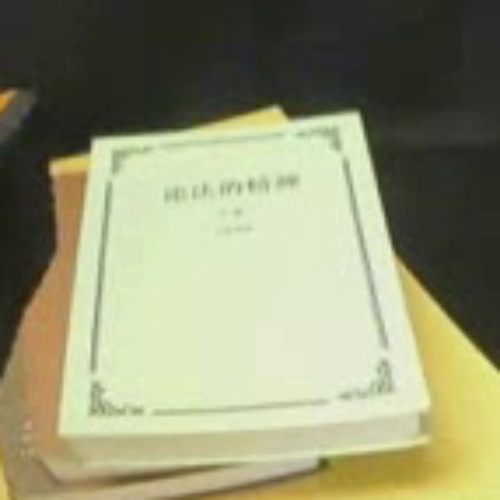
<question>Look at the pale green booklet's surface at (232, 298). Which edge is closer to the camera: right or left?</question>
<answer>right</answer>
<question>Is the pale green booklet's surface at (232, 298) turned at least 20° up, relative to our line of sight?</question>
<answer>yes</answer>
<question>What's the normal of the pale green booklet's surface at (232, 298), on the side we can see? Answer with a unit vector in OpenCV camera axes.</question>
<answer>(-0.22, -0.63, -0.74)</answer>
